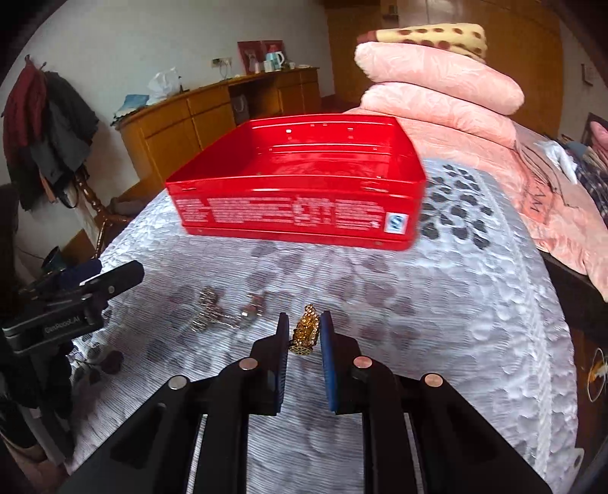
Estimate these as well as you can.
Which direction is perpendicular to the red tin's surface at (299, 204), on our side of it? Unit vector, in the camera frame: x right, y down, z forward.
[-0.22, 0.69, -0.69]

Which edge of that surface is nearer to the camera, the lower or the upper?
upper

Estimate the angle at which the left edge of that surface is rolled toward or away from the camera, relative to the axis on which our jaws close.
13° away

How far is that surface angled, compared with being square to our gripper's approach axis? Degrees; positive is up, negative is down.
-33

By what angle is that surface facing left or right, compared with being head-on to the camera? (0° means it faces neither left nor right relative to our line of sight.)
17° left

